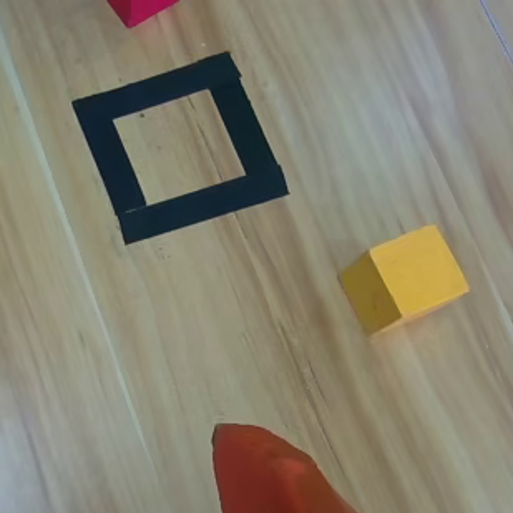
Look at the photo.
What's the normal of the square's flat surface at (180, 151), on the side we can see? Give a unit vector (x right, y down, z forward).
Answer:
[0.26, -0.38, -0.89]
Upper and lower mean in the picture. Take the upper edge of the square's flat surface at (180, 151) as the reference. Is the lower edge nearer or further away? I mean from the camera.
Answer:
nearer
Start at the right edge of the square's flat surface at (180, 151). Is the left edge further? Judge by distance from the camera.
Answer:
no
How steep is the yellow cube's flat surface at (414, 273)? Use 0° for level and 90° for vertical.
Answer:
1 deg
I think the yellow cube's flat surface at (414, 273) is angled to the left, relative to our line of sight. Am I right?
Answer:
no
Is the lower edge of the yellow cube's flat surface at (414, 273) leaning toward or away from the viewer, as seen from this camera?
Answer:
toward
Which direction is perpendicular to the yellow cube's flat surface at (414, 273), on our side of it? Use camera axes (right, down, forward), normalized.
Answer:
[0.25, -0.37, -0.90]
